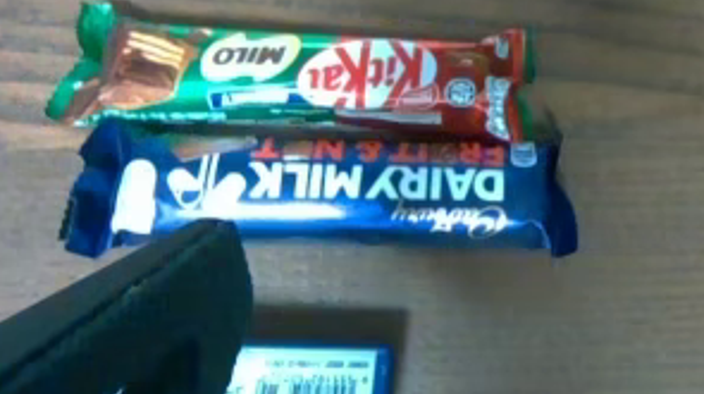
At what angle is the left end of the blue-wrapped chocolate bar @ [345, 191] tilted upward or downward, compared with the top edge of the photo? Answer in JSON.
{"direction": "up", "degrees": 4}
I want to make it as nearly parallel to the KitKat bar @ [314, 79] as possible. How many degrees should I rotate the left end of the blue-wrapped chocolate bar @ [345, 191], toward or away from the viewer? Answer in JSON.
{"turn": "none", "degrees": 0}
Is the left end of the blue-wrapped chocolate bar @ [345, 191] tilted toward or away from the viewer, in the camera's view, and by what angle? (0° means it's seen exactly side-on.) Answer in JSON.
{"direction": "away", "degrees": 7}
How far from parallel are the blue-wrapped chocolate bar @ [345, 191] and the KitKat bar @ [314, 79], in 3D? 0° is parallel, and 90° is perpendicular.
2 deg
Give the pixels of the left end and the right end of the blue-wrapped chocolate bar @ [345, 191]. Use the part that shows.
[73, 172] and [578, 207]
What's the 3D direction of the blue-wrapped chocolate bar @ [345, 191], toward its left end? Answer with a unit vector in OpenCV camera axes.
[-0.99, -0.10, 0.10]
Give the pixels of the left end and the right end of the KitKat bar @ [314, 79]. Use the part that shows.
[54, 63] and [532, 93]
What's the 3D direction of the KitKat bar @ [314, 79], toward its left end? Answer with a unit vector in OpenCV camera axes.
[-0.99, -0.07, 0.11]
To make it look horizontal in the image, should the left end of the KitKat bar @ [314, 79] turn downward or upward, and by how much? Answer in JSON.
{"turn": "down", "degrees": 4}
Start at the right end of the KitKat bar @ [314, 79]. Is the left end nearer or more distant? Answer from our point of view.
more distant
